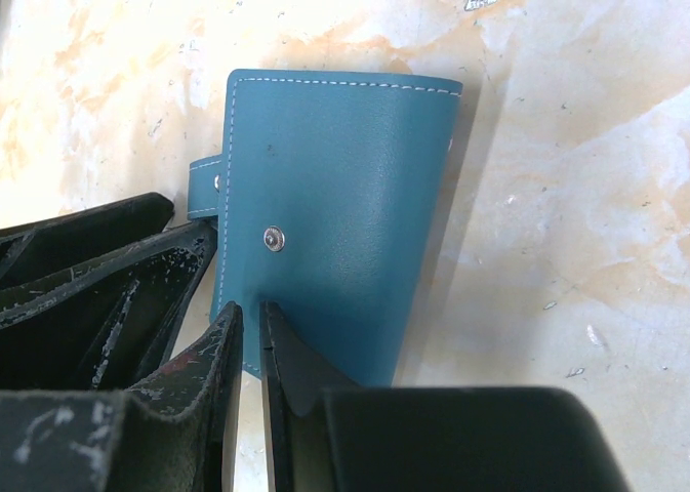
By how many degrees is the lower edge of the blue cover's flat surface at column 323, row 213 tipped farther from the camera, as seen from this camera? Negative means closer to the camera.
7
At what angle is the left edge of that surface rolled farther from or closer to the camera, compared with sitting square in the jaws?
39 degrees farther from the camera
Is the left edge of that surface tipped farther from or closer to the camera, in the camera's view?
farther from the camera
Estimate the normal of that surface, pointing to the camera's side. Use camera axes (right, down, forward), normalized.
[-0.47, 0.16, -0.87]
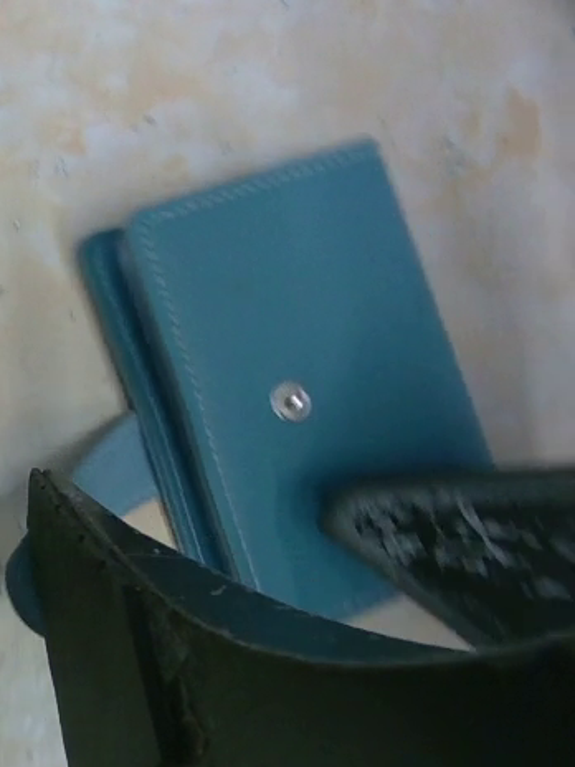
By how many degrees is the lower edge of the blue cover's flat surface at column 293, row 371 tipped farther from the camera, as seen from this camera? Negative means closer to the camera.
-4
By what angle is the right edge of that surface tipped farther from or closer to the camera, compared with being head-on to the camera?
39 degrees farther from the camera
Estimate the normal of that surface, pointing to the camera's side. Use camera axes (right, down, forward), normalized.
[0.62, -0.03, -0.78]
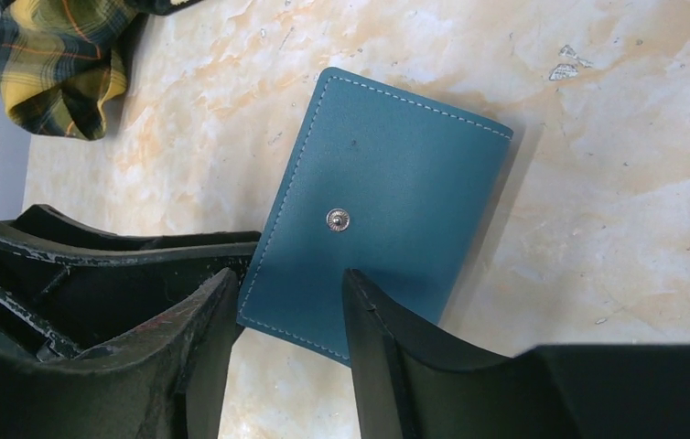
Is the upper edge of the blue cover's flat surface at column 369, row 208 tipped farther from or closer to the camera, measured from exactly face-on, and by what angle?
3 degrees closer to the camera
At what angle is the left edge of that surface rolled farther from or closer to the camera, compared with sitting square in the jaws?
13 degrees farther from the camera
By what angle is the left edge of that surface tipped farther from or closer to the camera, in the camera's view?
3 degrees farther from the camera
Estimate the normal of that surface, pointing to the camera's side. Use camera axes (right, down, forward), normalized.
[-0.10, 0.08, -0.99]
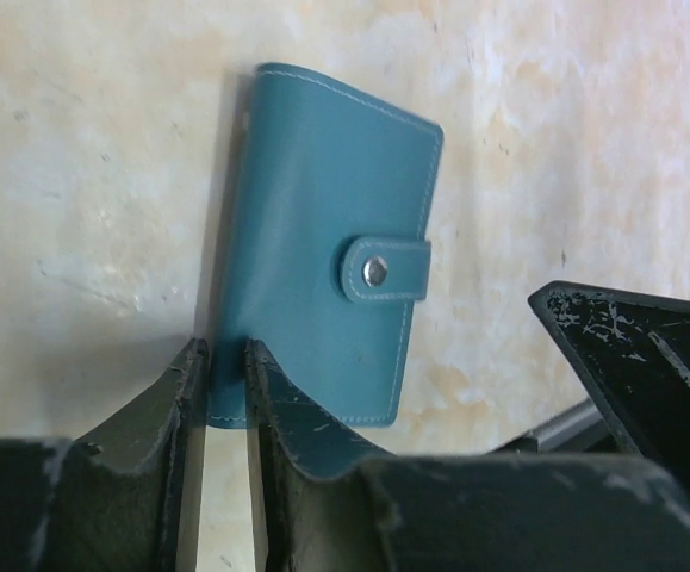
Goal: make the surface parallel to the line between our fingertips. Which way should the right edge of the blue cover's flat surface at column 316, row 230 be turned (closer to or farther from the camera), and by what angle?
turn it 27 degrees closer to the camera
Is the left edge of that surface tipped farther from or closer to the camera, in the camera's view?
closer to the camera
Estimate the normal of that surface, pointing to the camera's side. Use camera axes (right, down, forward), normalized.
[0.65, 0.11, -0.75]
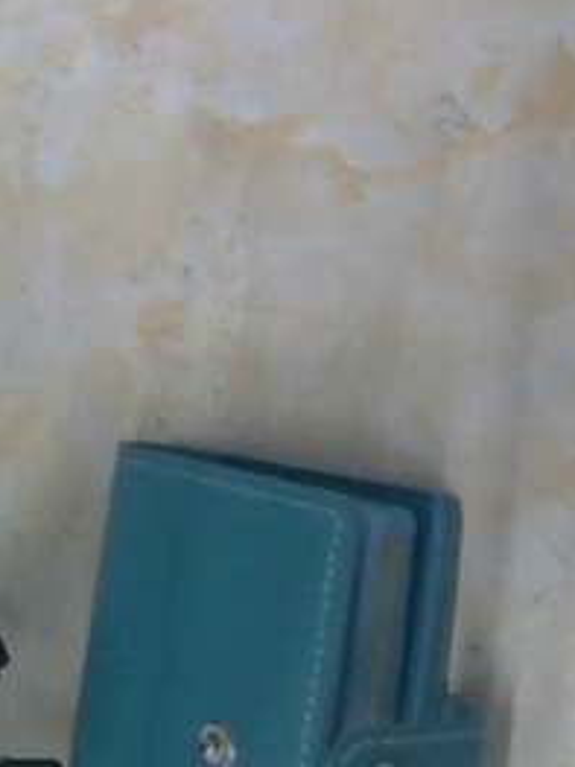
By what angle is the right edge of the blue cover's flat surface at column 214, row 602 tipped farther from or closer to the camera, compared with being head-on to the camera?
42 degrees closer to the camera
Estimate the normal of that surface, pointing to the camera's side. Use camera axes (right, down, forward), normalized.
[-0.62, -0.03, -0.78]
